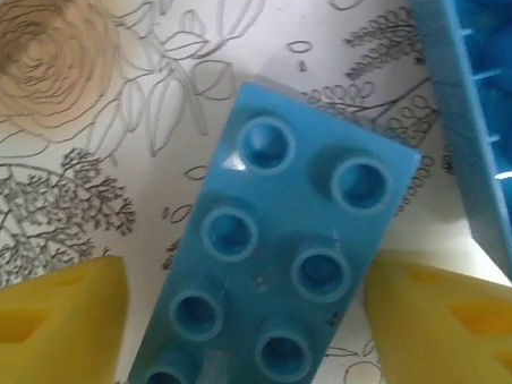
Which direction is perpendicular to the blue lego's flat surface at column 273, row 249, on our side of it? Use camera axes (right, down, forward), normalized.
(-0.13, 0.28, -0.95)
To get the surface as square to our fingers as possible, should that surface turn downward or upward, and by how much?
Turn it downward by 20°.
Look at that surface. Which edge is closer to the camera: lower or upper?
The upper edge.
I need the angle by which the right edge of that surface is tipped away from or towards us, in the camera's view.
Towards us by 6°.
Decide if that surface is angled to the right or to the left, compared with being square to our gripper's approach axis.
To the left.
